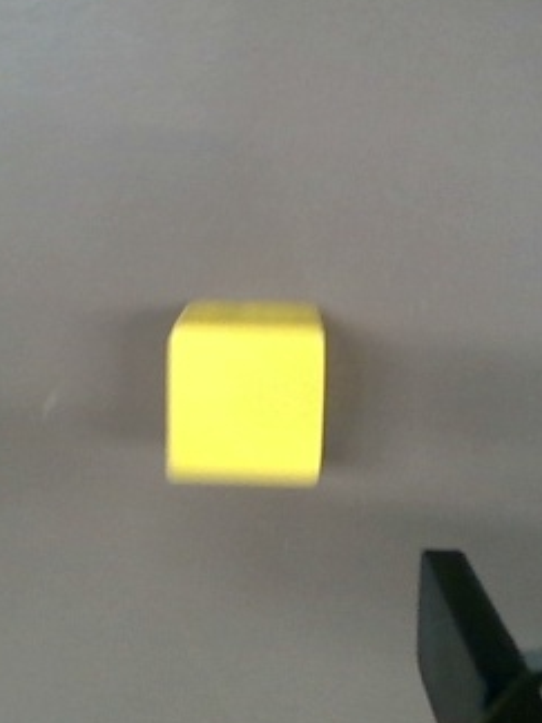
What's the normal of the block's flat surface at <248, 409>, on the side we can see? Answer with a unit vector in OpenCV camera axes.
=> [-0.03, 0.28, -0.96]
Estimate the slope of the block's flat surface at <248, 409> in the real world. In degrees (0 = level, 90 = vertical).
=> 3 degrees
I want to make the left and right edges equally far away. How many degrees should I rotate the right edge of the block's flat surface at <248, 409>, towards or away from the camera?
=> turn it 3 degrees away from the camera
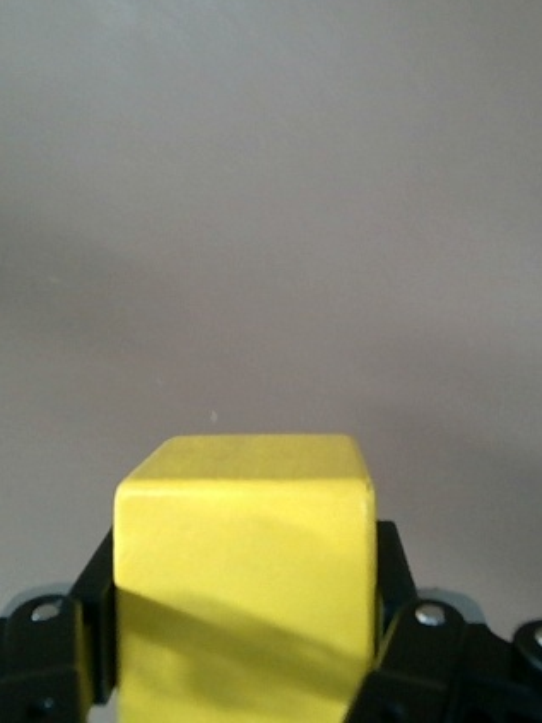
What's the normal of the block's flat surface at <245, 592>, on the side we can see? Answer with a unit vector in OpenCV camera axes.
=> [-0.09, 0.07, -0.99]
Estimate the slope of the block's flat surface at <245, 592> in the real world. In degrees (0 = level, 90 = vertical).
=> 13 degrees
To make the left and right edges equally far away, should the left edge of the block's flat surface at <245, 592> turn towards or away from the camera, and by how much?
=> turn it 8 degrees towards the camera
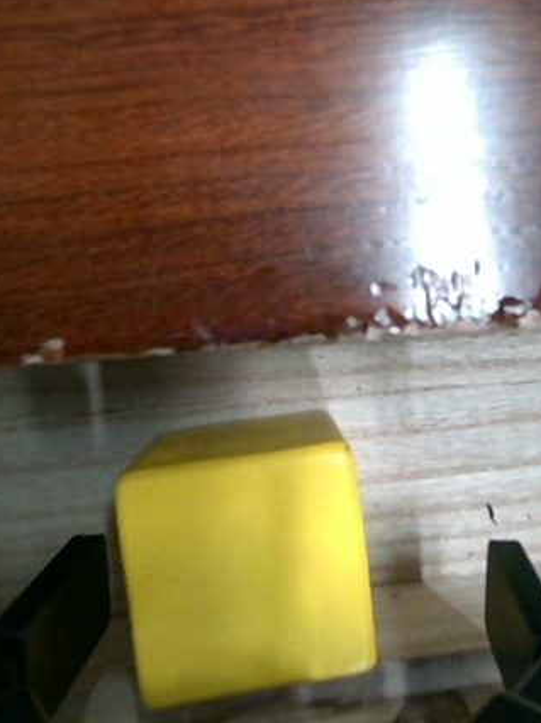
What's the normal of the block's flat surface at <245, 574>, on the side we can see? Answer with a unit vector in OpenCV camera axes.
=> [0.02, 0.04, -1.00]
